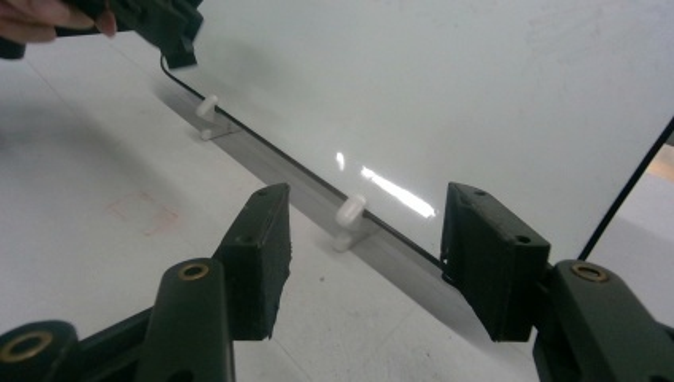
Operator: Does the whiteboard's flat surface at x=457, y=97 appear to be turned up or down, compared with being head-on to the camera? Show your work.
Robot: Normal (right, down, forward): [-0.35, -0.34, -0.88]
Result: Up.
